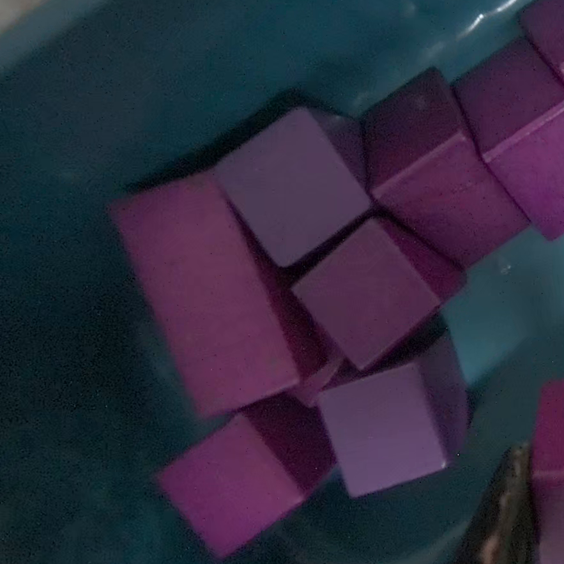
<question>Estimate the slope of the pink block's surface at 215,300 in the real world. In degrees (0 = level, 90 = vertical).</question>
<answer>3°.</answer>
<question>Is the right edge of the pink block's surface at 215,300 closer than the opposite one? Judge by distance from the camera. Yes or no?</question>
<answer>Yes.</answer>
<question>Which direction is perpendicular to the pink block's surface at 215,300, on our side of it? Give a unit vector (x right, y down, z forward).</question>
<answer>[-0.49, 0.13, -0.86]</answer>
